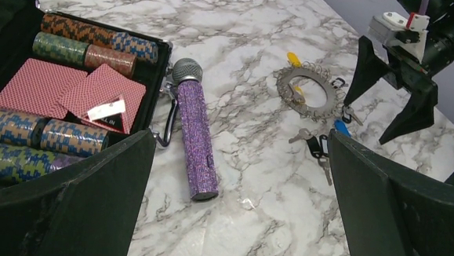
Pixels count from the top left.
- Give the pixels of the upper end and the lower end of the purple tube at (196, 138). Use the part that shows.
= (188, 79) and (205, 200)
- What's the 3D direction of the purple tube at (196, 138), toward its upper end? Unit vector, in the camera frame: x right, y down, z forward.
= [-0.18, -0.85, 0.50]
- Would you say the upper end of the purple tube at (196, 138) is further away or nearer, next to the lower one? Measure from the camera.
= further away
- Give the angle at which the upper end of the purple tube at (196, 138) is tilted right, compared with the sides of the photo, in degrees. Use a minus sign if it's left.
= -8
